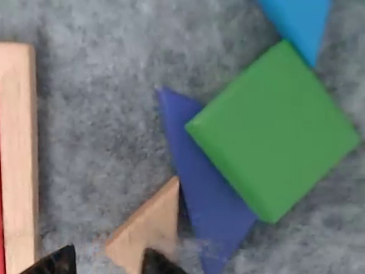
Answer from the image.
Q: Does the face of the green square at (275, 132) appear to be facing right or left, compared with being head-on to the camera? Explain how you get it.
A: Normal (right, down, forward): x=0.24, y=0.00, z=-0.97
Result: Right
